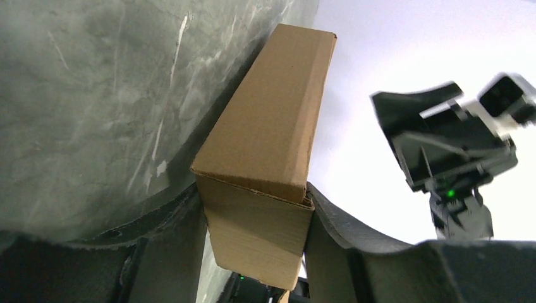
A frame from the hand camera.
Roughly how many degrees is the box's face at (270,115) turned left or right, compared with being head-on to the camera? Right by 5 degrees
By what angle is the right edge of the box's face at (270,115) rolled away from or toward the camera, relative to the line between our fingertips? Away by 2 degrees
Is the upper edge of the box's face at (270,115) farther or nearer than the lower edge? Farther
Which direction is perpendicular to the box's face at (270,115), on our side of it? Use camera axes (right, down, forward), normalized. (0.04, -0.69, -0.72)
